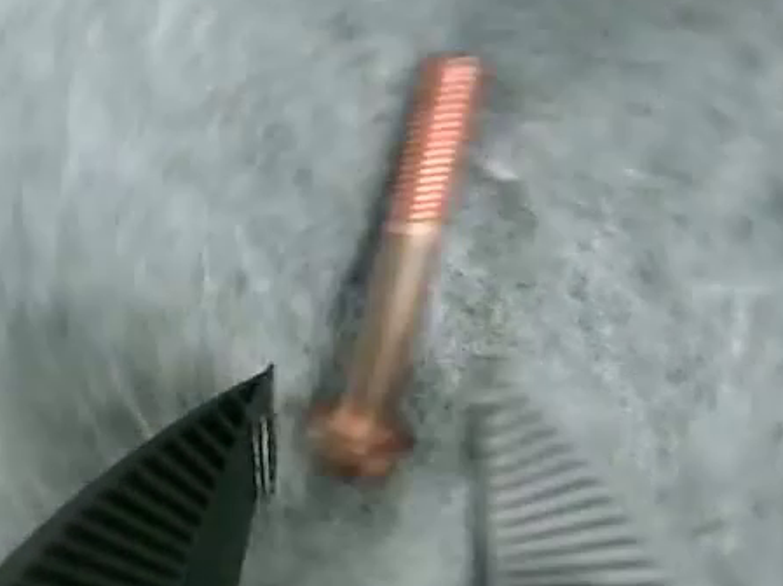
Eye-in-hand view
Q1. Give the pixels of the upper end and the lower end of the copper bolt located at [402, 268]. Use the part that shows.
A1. [454, 53] and [352, 476]

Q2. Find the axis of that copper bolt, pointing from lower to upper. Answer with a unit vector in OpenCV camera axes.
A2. x=0.22, y=-0.93, z=-0.30

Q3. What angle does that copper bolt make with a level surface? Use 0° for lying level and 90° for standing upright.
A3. 3°

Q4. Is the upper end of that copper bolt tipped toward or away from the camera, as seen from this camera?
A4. Toward

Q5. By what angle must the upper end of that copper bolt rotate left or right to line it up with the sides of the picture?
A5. Turn it 14° left

